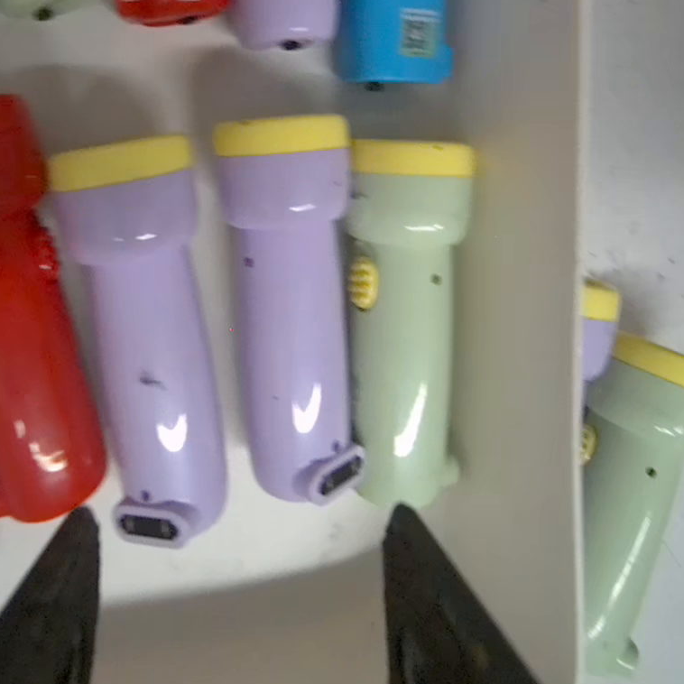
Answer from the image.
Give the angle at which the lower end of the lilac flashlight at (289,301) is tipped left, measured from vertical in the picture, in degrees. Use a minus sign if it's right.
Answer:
-1
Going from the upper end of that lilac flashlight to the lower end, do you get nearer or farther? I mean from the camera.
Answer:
Farther
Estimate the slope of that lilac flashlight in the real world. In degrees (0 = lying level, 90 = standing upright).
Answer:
4 degrees
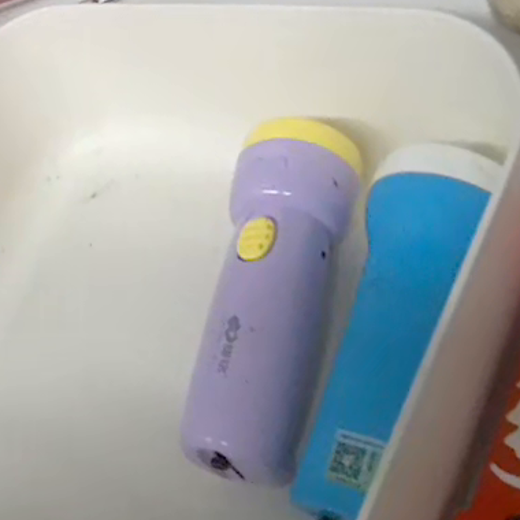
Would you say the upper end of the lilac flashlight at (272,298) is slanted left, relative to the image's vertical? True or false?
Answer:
False
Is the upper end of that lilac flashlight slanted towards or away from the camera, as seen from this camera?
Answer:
Away from the camera
